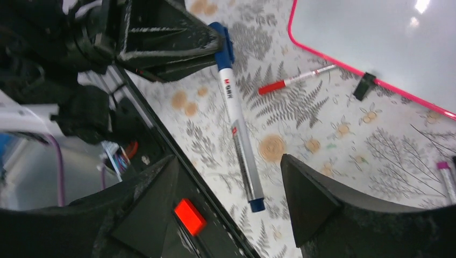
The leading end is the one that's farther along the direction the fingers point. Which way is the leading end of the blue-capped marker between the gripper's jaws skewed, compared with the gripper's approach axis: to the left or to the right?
Left.
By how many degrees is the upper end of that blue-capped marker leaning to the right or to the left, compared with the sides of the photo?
Left by 13 degrees.
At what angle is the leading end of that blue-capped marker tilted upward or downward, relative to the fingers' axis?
Up by 23 degrees.
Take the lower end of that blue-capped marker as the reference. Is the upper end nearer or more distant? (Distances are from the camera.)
More distant.
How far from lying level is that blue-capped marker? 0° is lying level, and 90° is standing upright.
5 degrees.
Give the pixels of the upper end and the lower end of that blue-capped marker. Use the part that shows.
(215, 22) and (258, 211)
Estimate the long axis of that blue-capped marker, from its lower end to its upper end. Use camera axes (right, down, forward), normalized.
x=-0.19, y=-0.93, z=0.30
